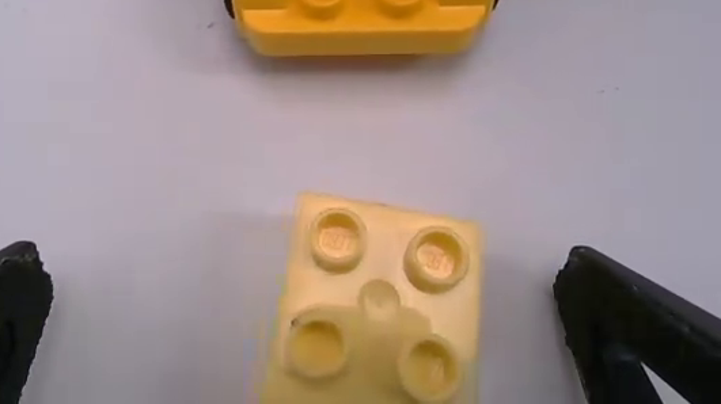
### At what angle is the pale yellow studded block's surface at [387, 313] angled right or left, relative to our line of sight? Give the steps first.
Normal (right, down, forward): [0.09, -0.33, -0.94]
Result: Right by 8 degrees.

